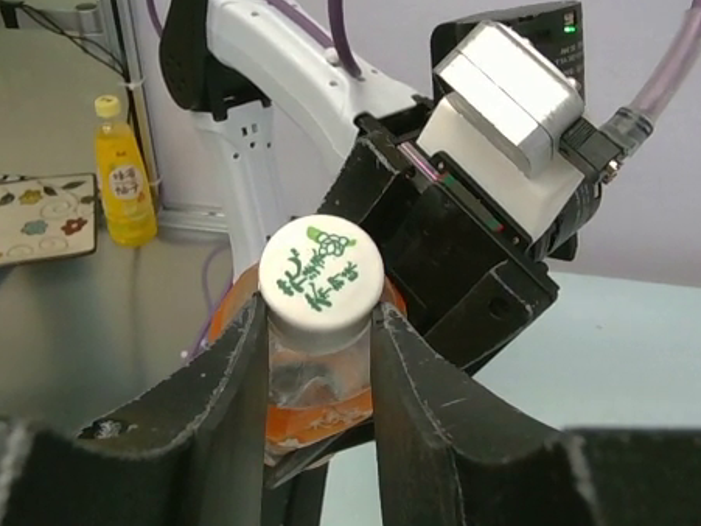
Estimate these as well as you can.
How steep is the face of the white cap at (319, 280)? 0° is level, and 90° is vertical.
19 degrees
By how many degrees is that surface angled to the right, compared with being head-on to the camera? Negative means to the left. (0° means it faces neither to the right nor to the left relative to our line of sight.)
0
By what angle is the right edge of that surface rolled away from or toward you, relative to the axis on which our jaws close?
away by 1 degree
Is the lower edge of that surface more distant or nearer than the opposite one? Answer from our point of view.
nearer
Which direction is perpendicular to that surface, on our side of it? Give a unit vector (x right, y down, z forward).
(0.05, -0.50, -0.86)
